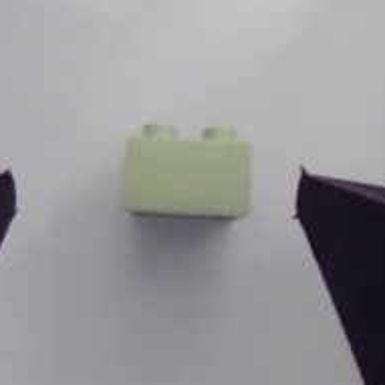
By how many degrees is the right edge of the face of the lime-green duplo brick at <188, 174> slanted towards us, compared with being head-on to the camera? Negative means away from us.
-2
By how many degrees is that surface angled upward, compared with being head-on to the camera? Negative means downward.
8
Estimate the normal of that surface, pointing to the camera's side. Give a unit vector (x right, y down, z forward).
[0.04, -0.11, -0.99]
